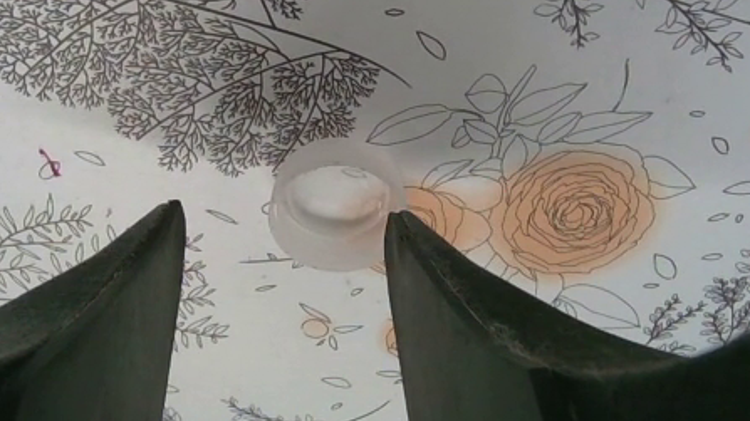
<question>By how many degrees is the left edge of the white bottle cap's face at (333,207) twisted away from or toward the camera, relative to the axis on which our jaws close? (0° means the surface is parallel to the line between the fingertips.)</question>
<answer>away by 4°</answer>
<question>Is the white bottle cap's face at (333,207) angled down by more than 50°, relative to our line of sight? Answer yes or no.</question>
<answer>no</answer>
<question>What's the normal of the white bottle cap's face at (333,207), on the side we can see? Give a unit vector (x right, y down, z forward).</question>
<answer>x=0.03, y=0.59, z=-0.81</answer>
